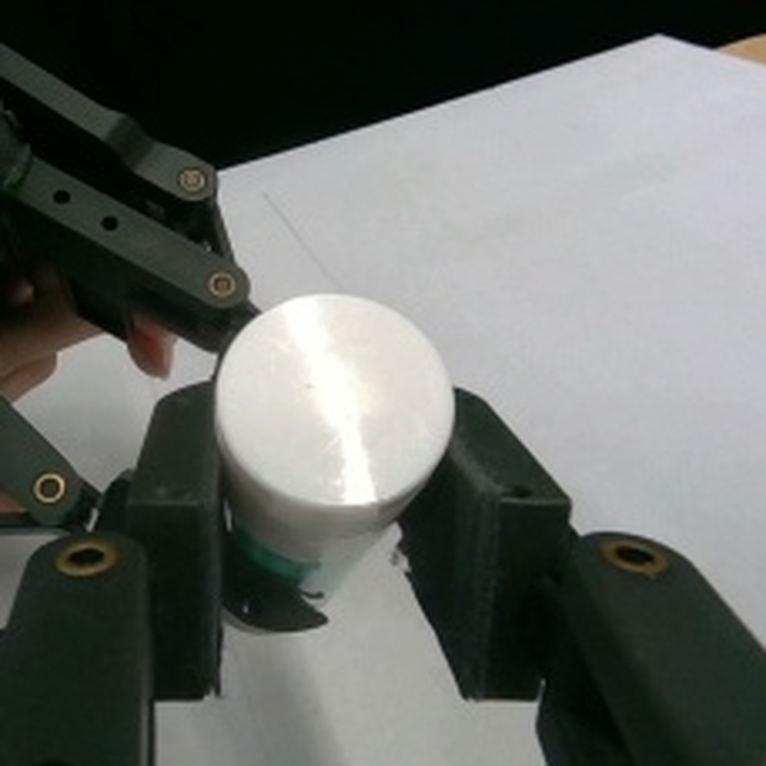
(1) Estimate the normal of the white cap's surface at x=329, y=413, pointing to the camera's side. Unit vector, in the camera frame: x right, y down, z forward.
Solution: [0.17, -0.47, -0.87]
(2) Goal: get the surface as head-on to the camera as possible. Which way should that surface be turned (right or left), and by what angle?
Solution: Turn it 7 degrees left
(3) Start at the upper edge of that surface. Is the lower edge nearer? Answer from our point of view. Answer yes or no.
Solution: Yes
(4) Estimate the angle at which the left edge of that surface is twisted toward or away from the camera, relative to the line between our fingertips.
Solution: 0 degrees
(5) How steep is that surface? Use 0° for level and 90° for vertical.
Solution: 26 degrees
